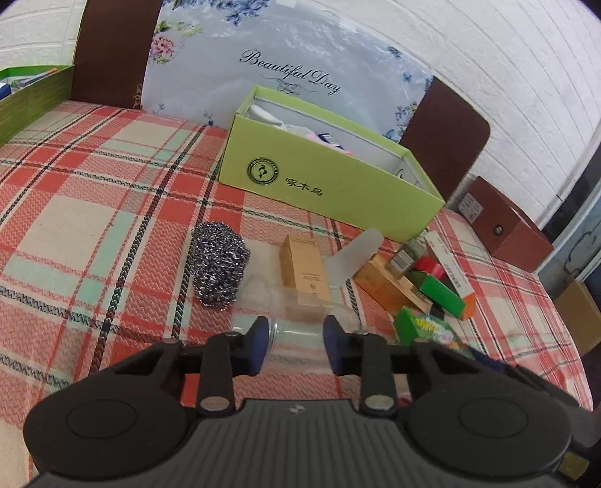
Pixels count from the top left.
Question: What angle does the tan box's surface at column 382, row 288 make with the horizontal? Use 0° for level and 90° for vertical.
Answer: 85 degrees

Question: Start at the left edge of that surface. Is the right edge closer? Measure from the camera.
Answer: yes

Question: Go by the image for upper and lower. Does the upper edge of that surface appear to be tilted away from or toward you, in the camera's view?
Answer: toward

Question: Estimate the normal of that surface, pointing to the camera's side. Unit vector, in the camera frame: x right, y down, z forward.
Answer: [-0.55, 0.27, -0.79]

